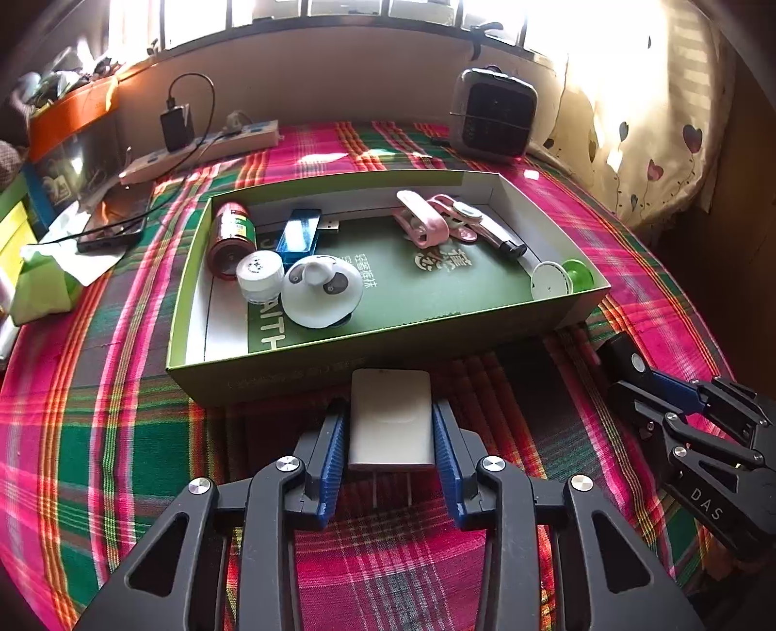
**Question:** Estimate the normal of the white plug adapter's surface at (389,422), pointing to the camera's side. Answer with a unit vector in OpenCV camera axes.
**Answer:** [0.06, -0.57, -0.82]

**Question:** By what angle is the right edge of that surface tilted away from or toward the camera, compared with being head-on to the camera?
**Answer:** 4° away

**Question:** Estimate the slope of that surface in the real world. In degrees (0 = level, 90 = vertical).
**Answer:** 6°

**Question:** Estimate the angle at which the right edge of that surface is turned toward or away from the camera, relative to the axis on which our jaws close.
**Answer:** 2° away

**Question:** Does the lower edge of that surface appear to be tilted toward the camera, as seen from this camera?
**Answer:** Yes

